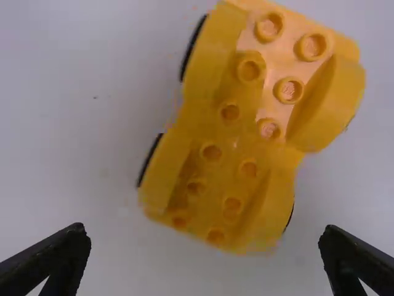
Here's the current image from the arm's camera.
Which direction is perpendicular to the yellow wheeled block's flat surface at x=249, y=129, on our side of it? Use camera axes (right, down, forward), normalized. (-0.07, 0.21, -0.98)
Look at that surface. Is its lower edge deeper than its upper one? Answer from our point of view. yes
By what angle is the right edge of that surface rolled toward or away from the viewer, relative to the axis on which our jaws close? 3° toward
